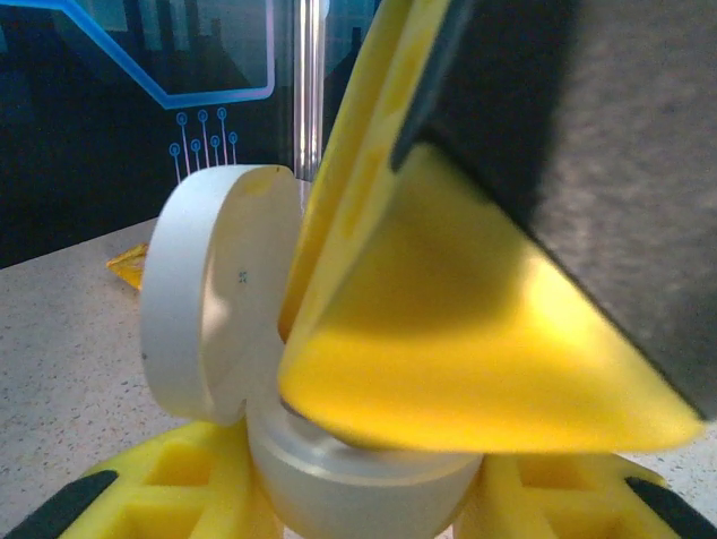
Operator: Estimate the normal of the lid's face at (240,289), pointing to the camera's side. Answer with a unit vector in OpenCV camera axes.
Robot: x=0.99, y=0.04, z=-0.11
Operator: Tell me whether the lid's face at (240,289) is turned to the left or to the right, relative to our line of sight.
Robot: right
